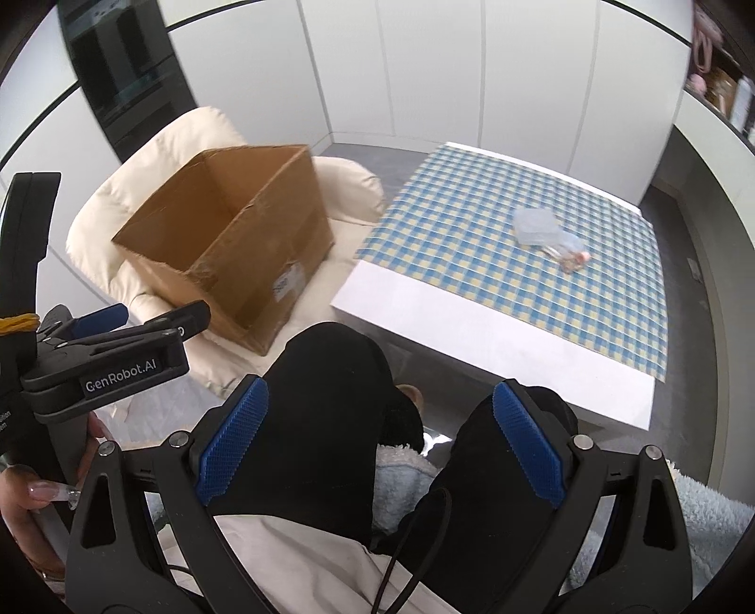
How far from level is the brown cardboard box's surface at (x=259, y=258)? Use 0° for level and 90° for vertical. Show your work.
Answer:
Normal (right, down, forward): (0.91, 0.29, -0.29)
Up: (-0.13, -0.50, -0.86)
Result: 89 degrees.
